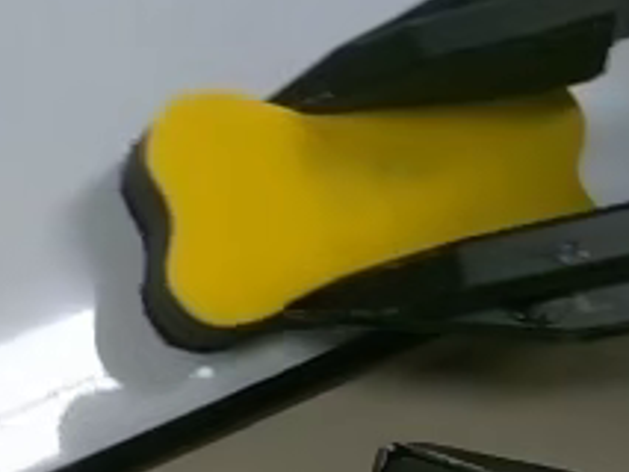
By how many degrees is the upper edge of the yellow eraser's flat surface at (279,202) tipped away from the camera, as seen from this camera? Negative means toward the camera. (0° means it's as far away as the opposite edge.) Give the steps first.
Normal (right, down, forward): (0.34, -0.31, -0.89)
Result: 21

